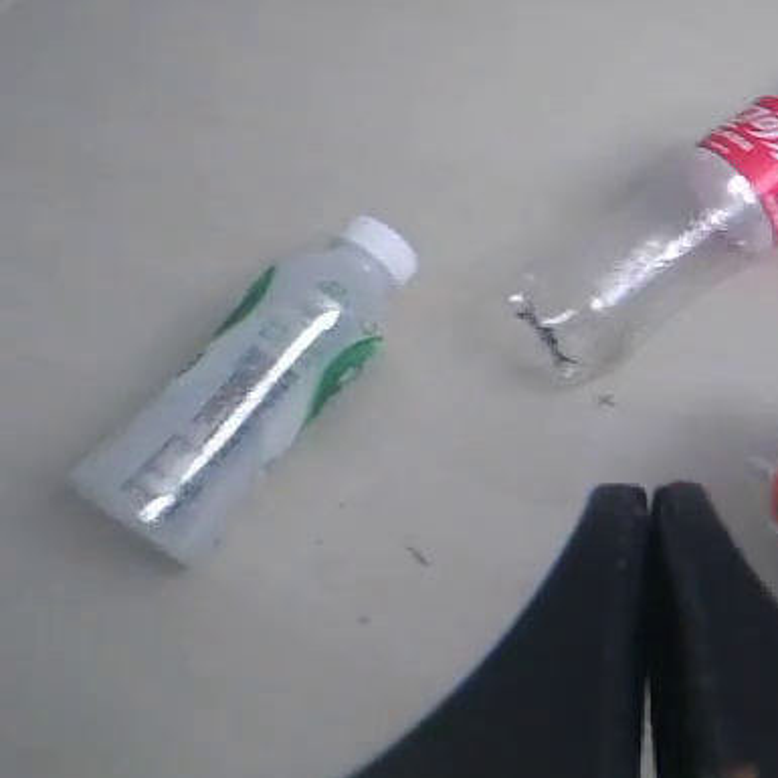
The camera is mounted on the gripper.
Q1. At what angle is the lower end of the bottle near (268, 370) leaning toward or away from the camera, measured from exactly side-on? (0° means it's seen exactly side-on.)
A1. toward the camera by 12°

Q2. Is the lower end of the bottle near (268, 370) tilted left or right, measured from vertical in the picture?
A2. left

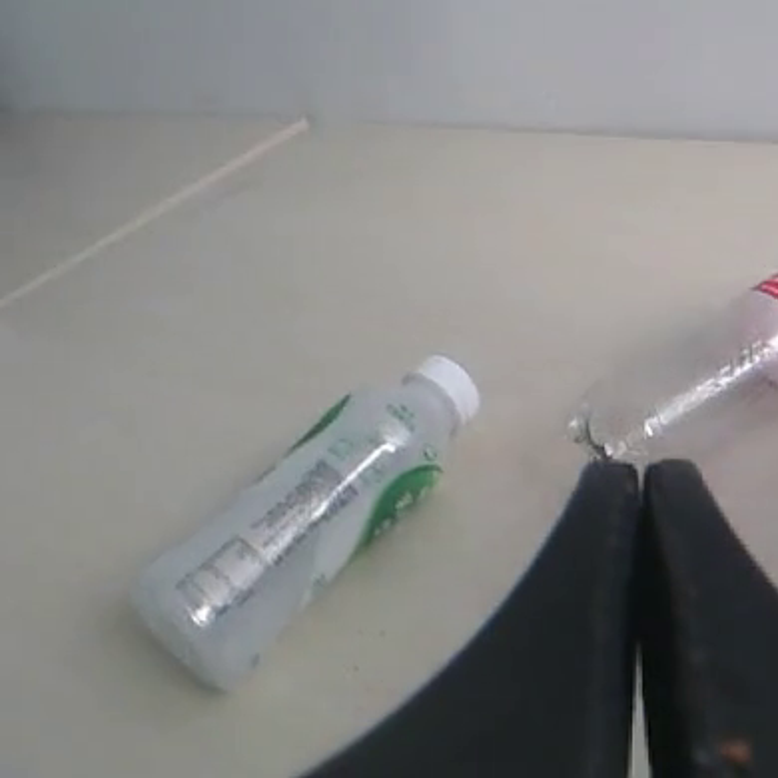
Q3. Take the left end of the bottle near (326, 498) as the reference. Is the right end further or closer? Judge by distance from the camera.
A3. further

